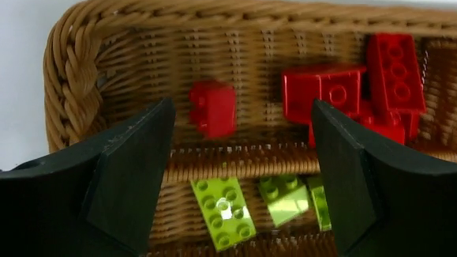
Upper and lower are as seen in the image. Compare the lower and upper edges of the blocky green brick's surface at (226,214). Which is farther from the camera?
the lower edge

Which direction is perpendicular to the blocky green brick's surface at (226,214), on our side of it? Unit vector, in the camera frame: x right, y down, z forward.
(0.12, 0.34, -0.93)

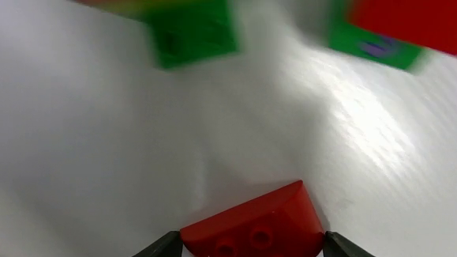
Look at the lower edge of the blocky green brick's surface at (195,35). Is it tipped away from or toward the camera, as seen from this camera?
away from the camera

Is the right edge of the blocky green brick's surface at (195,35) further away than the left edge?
no

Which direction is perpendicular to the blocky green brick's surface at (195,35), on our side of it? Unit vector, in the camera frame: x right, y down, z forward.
(-0.07, 0.49, -0.87)

